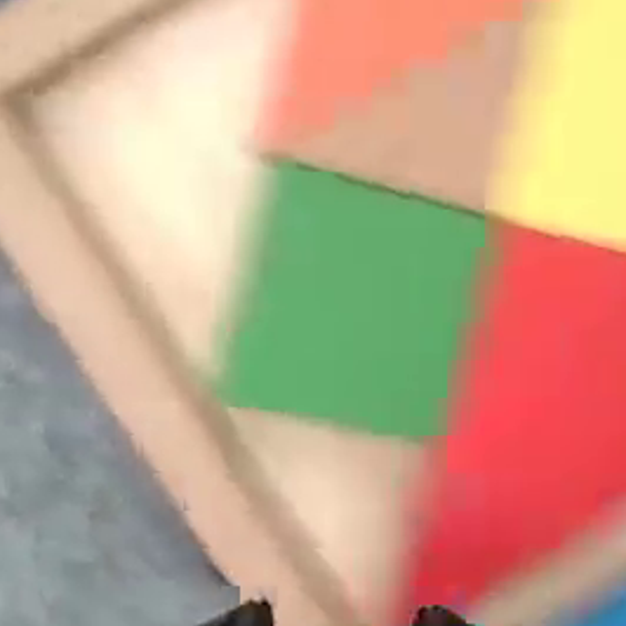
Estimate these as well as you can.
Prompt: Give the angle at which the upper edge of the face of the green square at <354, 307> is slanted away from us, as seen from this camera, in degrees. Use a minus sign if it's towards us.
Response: 1

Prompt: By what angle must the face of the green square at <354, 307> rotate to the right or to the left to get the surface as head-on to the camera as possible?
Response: Turn it to the left by 6°

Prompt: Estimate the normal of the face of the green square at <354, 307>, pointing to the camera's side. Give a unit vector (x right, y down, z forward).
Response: x=0.07, y=-0.02, z=-1.00

